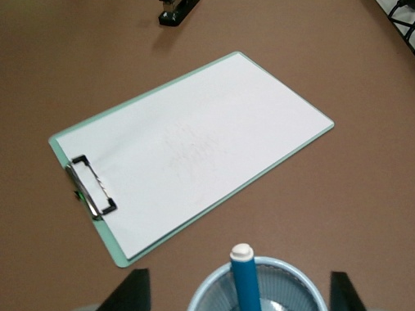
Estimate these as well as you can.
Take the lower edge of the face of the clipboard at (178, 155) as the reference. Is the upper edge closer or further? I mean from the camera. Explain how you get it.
Normal (right, down, forward): (-0.13, -0.63, -0.76)
Result: further
